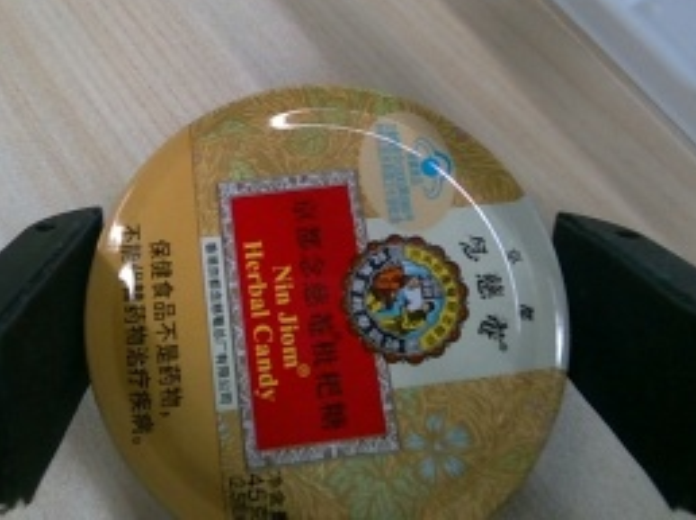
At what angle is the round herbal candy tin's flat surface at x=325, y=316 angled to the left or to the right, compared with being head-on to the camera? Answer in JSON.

{"direction": "right", "degrees": 6}

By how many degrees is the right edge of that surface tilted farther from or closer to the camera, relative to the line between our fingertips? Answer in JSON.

{"direction": "none", "degrees": 0}

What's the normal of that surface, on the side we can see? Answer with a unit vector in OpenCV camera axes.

[0.14, -0.15, -0.98]

